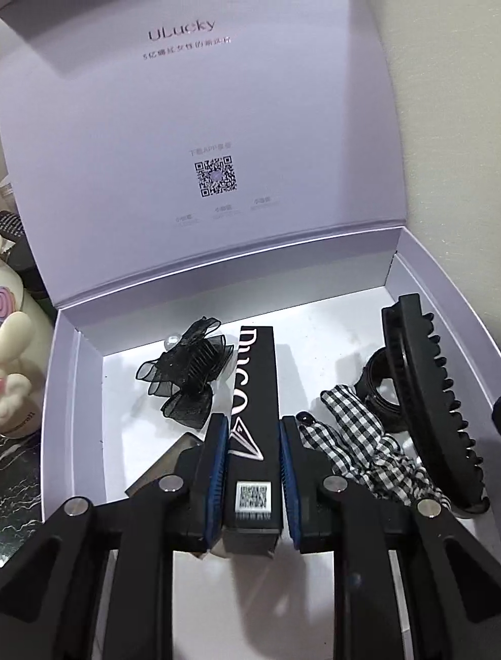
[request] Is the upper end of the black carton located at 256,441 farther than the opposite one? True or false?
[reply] true
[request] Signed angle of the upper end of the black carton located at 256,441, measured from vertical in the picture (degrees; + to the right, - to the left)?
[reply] 1
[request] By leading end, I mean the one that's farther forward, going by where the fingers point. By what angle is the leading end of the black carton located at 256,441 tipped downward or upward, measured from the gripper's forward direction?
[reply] upward by 24 degrees
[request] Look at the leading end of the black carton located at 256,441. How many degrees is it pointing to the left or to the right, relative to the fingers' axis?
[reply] to the right by 2 degrees
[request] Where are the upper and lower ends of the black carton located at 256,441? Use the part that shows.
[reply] 256,326 and 254,554
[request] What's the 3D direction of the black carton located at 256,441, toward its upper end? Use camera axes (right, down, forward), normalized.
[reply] (0.02, -0.59, 0.81)
